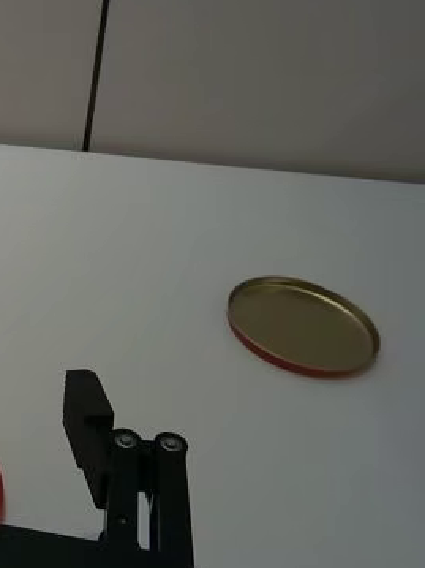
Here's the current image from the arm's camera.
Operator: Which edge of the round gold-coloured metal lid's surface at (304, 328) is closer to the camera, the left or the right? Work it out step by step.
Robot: Normal (right, down, forward): (0.24, -0.74, -0.63)
Result: the left edge
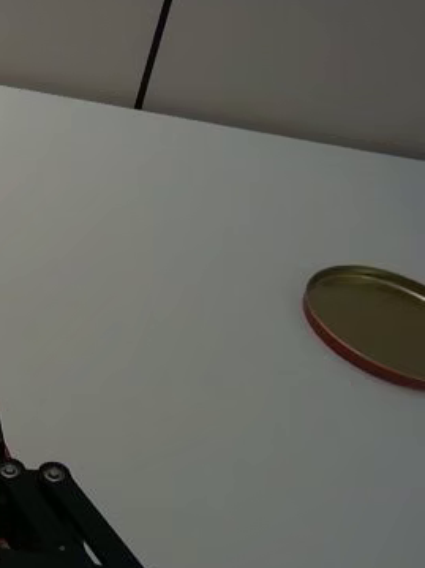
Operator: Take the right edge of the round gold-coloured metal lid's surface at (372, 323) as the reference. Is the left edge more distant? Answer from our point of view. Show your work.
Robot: Normal (right, down, forward): (0.34, -0.70, -0.63)
Result: nope
